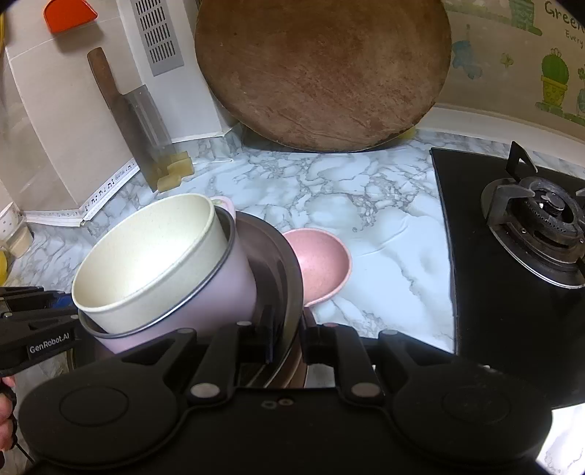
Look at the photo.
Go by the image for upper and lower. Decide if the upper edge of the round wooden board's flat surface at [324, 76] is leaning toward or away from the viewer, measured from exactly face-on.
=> Toward
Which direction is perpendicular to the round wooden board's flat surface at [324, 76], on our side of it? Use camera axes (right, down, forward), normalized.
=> (-0.21, 0.73, -0.65)
